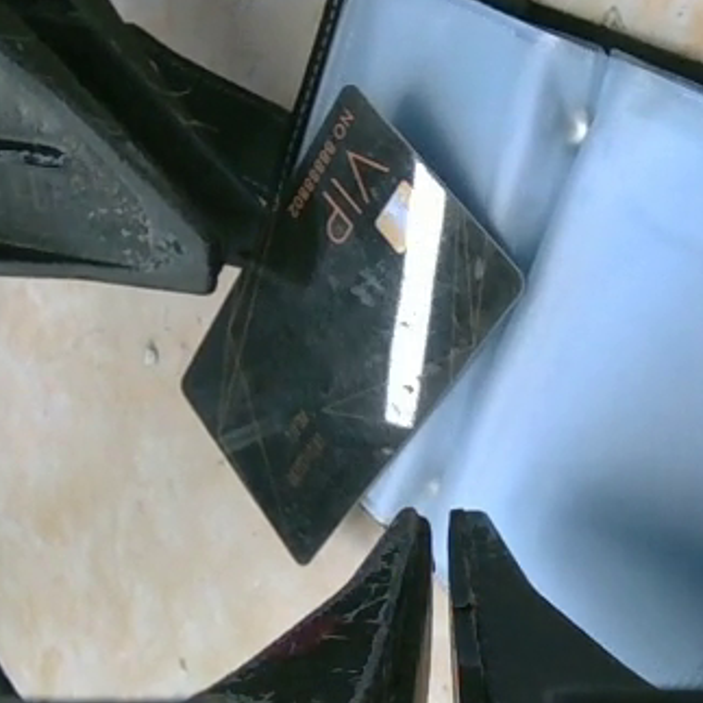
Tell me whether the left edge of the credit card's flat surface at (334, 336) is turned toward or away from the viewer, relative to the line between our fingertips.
away from the viewer
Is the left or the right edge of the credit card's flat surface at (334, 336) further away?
the left edge
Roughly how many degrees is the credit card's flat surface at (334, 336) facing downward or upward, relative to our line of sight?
downward by 7 degrees
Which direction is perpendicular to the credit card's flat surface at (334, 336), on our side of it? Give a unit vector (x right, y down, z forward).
(-0.74, 0.09, -0.67)
